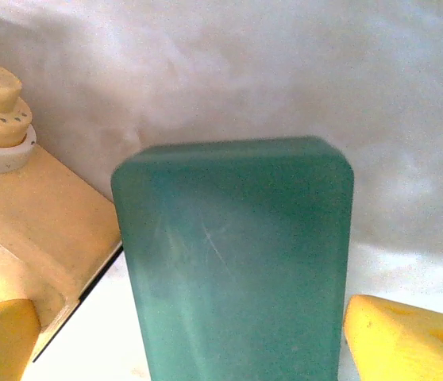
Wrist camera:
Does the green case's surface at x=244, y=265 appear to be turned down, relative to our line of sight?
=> yep
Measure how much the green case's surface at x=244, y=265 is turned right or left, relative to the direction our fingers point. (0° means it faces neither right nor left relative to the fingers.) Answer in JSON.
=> {"direction": "left", "degrees": 14}
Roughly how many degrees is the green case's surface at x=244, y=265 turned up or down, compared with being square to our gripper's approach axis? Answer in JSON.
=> {"direction": "up", "degrees": 5}
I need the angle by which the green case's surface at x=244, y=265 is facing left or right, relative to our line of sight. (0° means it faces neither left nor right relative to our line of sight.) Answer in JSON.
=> {"direction": "left", "degrees": 5}
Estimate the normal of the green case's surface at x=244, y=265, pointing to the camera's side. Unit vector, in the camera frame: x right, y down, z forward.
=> (-0.14, 0.33, -0.93)
